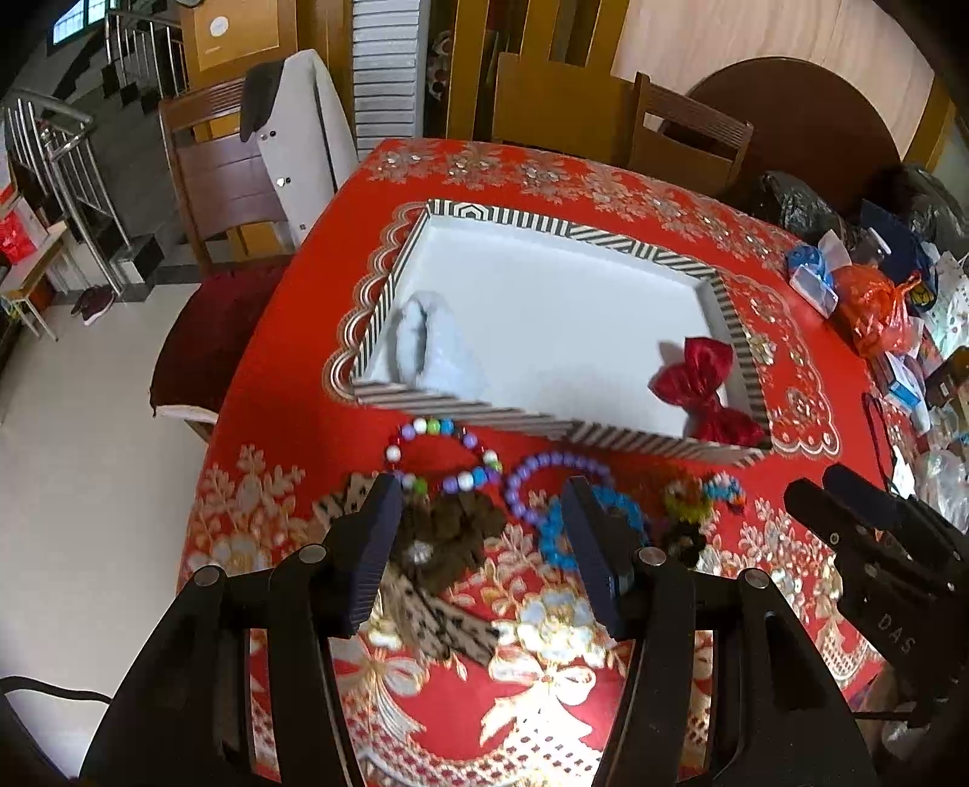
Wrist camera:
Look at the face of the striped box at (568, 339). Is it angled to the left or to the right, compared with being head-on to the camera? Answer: to the right
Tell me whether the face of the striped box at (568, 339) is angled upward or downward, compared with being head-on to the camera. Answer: upward
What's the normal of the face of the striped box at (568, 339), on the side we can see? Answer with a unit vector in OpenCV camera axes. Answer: (0.12, -0.51, -0.86)
